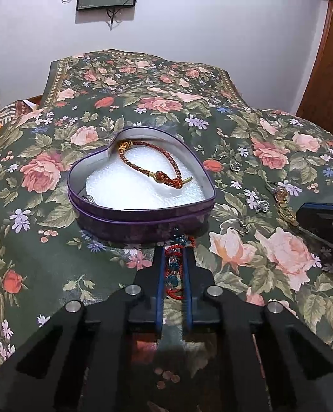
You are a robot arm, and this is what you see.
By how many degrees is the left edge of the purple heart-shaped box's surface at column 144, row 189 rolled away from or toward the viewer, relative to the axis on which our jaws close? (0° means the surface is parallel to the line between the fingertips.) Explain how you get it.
Normal (right, down, forward): x=0.09, y=-0.69, z=-0.72
Line between the fingertips: x=1.00, y=0.01, z=-0.03
Result: toward by 6 degrees

